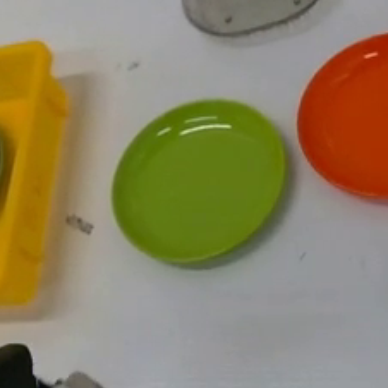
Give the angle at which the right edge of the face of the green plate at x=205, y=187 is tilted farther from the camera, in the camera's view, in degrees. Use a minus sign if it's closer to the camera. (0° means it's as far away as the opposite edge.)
-23

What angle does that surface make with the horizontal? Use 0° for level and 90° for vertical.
0°

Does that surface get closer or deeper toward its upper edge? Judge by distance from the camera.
deeper

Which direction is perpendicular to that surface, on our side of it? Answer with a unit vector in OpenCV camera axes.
[-0.36, -0.46, -0.81]

